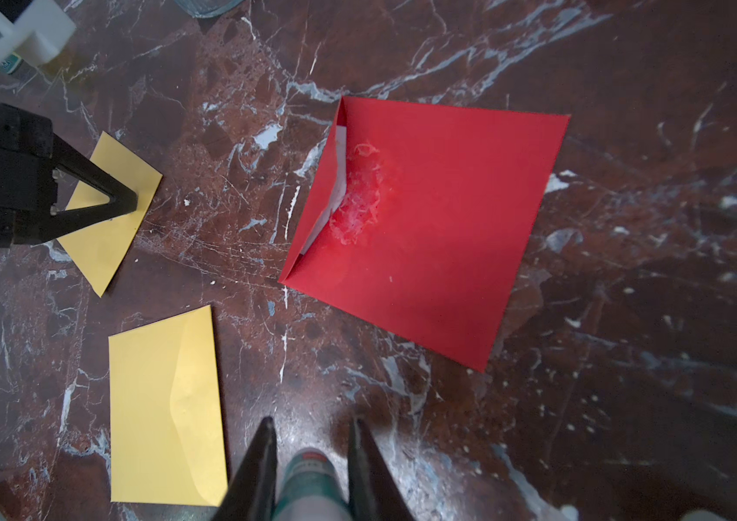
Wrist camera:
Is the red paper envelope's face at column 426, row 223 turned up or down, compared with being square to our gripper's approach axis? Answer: up
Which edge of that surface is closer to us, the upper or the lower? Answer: lower
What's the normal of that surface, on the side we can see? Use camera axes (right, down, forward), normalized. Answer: [-0.23, -0.16, -0.96]
